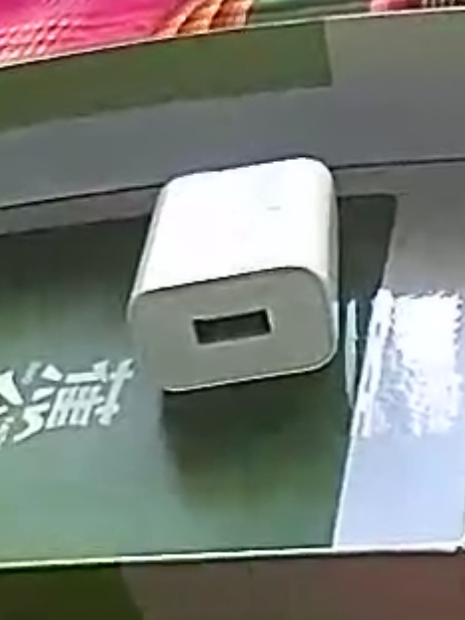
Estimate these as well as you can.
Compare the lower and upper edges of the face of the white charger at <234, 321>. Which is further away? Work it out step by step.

Normal (right, down, forward): (-0.08, 0.52, -0.85)
Result: Lower.

